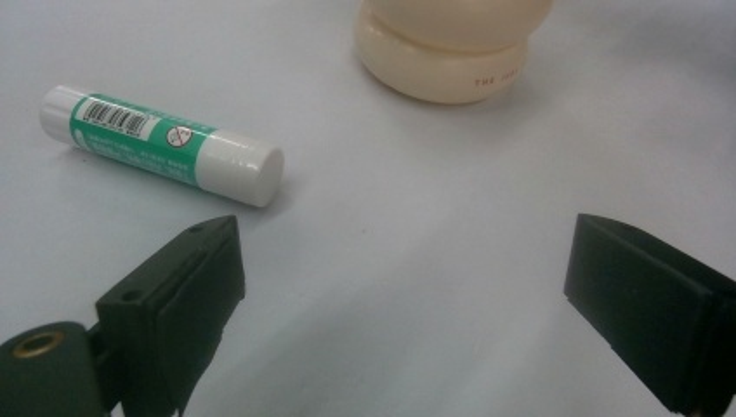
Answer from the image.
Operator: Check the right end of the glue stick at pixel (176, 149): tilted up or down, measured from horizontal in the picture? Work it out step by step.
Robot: Ends: right (280, 182); left (41, 107)
Result: down
